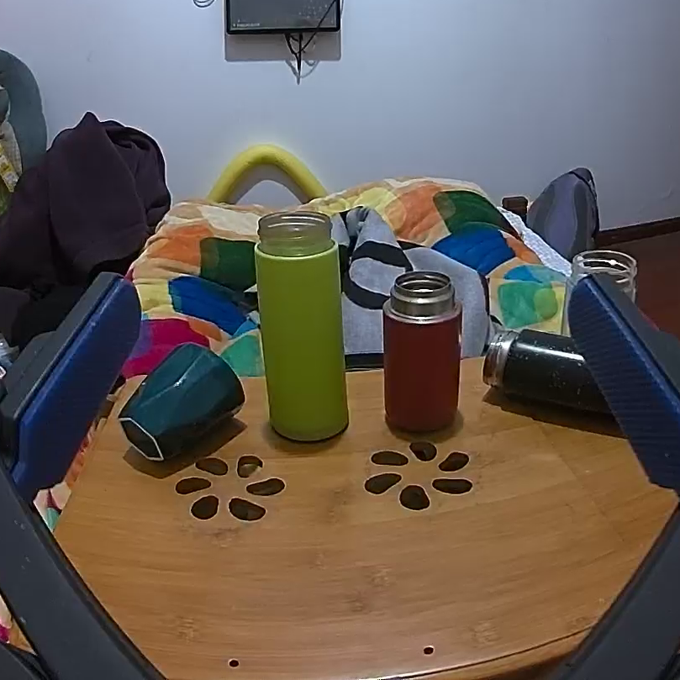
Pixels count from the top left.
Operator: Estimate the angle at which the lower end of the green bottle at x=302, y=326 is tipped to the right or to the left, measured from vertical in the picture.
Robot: 4° right
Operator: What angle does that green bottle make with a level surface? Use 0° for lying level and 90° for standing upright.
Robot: 88°
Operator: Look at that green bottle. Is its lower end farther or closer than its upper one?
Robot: farther
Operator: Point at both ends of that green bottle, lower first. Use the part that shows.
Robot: x=311, y=441 and x=295, y=211
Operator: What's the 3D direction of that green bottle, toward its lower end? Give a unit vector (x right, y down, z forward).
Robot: [0.03, 0.89, 0.45]
